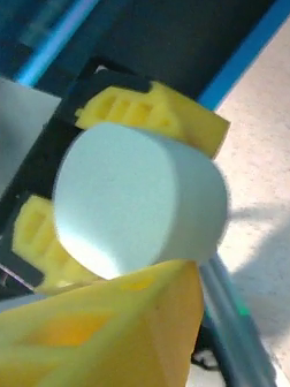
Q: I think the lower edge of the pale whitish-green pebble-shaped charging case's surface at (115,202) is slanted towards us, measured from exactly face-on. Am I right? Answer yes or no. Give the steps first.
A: Normal (right, down, forward): [-0.76, -0.16, -0.63]
Result: yes
